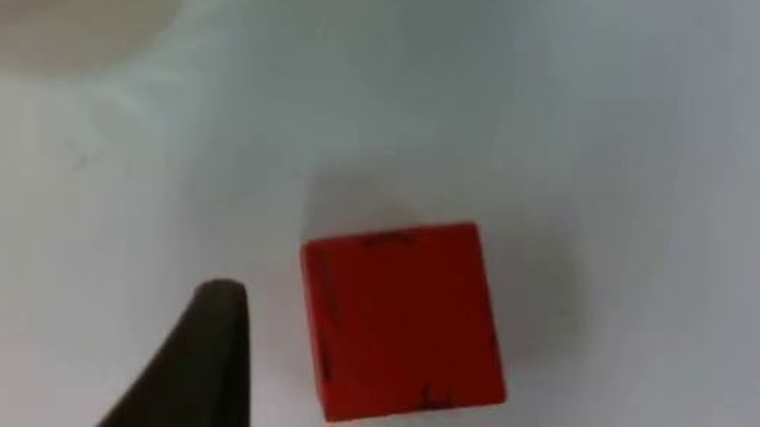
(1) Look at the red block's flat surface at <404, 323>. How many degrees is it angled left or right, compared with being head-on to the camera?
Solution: right by 6 degrees
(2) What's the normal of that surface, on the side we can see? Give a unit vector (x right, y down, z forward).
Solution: x=0.07, y=-0.11, z=-0.99
